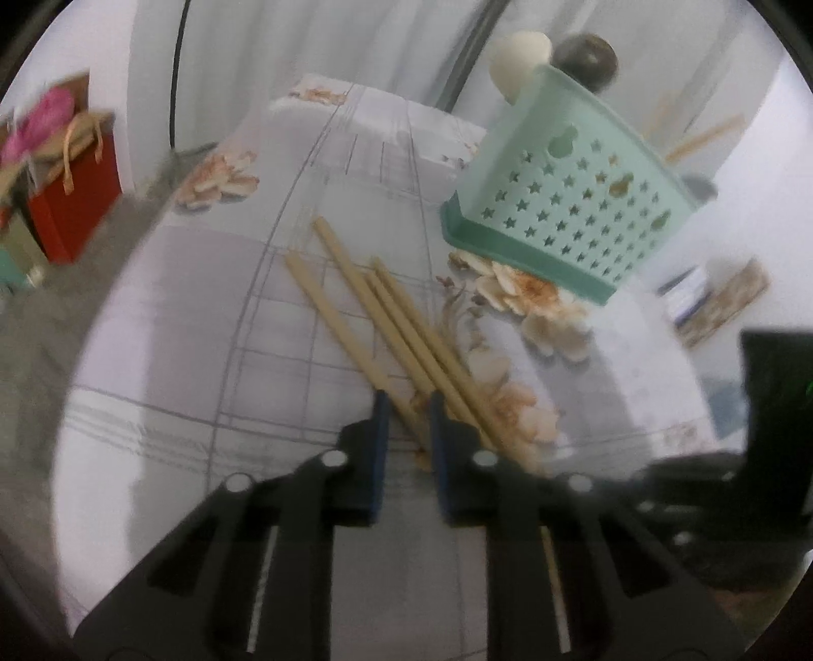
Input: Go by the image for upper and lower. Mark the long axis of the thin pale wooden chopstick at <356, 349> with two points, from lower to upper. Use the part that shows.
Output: <430, 442> and <287, 253>
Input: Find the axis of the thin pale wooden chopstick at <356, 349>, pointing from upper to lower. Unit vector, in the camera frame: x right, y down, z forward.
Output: x=0.62, y=0.74, z=-0.26
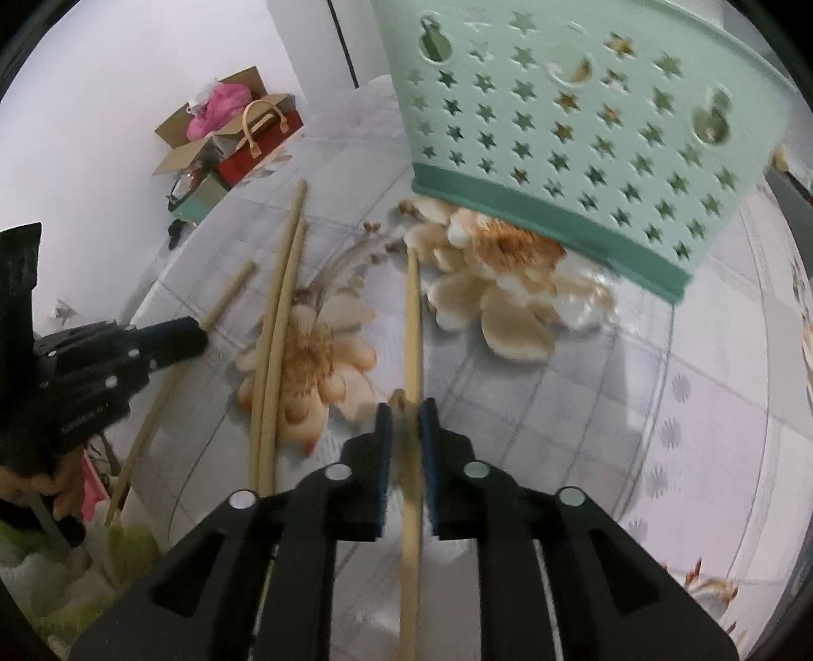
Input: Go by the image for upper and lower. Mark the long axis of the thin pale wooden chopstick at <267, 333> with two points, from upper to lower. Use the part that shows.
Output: <304, 180> and <253, 490>
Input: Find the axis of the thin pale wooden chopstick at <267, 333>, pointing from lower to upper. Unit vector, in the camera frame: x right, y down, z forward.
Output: x=-0.04, y=-0.89, z=0.45
